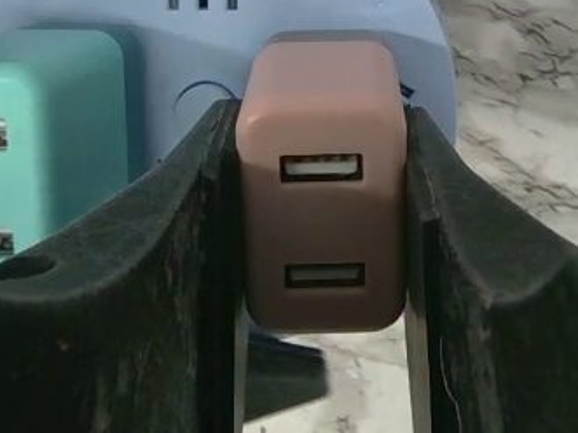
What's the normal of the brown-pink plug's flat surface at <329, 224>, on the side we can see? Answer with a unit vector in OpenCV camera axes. x=-0.08, y=0.36, z=-0.93
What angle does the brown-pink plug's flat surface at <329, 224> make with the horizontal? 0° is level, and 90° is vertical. 23°.
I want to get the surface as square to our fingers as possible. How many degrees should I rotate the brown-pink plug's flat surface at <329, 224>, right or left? Turn it left by 1°.
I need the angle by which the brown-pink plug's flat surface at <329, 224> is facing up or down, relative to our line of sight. Down by 21°.
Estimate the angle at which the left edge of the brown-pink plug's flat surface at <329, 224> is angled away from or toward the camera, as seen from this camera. Away from the camera by 2°.
